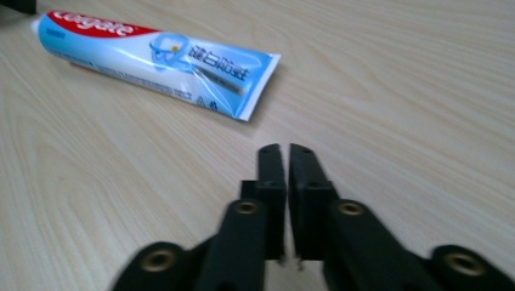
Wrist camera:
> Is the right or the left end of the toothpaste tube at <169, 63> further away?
Left.
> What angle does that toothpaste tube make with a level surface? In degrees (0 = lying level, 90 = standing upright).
7 degrees.
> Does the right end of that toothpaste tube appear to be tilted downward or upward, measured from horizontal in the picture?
Down.
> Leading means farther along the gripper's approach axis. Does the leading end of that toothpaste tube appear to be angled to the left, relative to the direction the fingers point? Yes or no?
Yes.
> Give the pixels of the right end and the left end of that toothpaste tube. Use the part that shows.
<270, 91> and <33, 25>
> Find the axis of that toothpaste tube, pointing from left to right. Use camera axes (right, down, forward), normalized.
(0.94, 0.30, -0.17)
